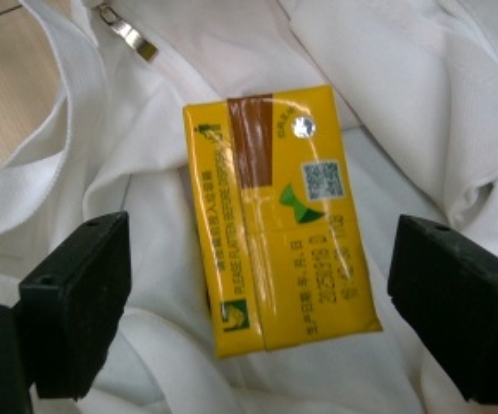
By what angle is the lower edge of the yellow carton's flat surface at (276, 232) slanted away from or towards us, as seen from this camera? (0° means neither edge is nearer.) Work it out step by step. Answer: Normal (right, down, forward): (0.09, -0.17, -0.98)
Result: towards by 6 deg
